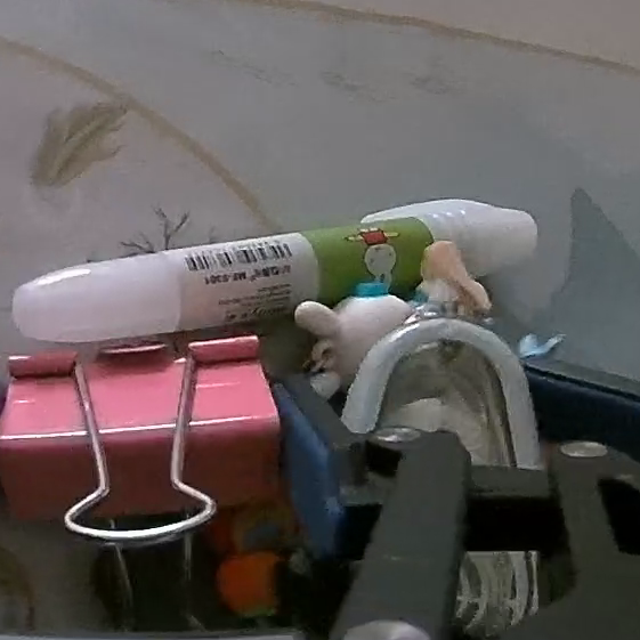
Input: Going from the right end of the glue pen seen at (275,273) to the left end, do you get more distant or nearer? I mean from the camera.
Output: nearer
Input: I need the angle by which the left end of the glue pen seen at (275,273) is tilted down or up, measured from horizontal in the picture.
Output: down by 12°
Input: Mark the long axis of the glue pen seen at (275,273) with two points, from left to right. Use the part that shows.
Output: (13,325) and (534,214)
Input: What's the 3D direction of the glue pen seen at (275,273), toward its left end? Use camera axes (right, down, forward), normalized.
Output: [-0.83, 0.20, -0.52]
